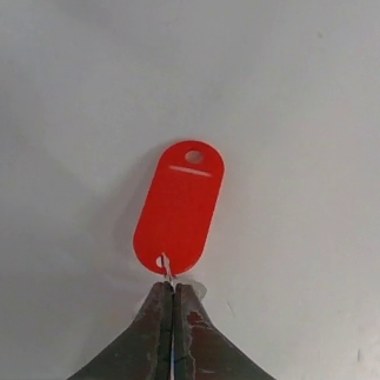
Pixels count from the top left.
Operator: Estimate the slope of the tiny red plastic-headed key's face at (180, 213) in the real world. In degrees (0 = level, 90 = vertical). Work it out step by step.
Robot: Normal (right, down, forward): (0.03, -0.24, -0.97)
Up: (-0.06, -0.14, -0.99)
Result: 8°
